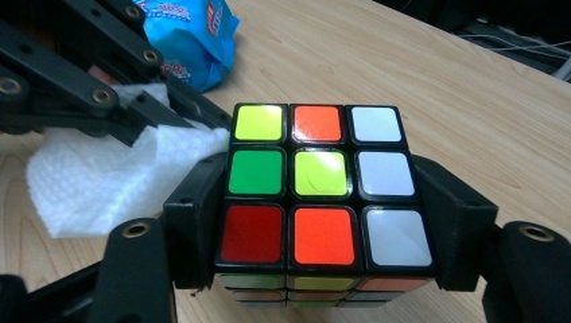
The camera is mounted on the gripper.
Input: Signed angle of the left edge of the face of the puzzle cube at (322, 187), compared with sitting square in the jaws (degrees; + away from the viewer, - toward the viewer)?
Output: 0
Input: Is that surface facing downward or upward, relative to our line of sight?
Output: up
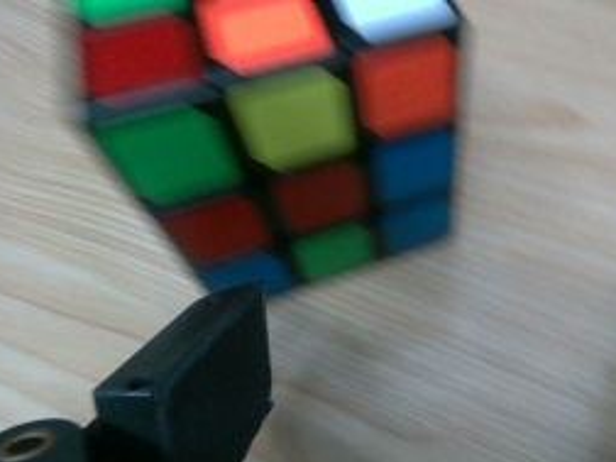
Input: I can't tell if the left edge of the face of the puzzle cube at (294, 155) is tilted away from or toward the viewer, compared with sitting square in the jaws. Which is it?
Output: toward
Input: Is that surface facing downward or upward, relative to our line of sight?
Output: down
